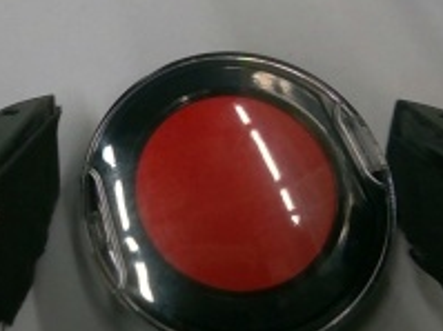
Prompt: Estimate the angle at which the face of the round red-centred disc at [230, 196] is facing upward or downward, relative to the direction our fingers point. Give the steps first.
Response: Normal (right, down, forward): x=0.08, y=-0.33, z=-0.94
Fingers: x=-0.10, y=-0.42, z=0.90
Result: Upward by 45°.

